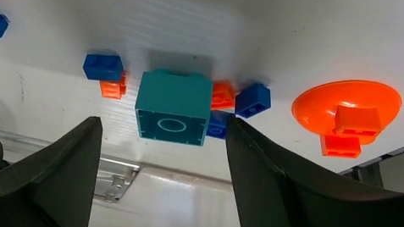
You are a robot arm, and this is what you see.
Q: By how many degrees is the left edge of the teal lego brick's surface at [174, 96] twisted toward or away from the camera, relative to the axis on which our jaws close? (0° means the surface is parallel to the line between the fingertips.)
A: 1 degree away
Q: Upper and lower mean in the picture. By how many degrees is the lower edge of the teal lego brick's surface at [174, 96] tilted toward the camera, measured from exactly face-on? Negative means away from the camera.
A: 30
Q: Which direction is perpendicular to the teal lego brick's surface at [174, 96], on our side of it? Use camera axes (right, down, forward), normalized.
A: [0.08, -0.47, -0.88]
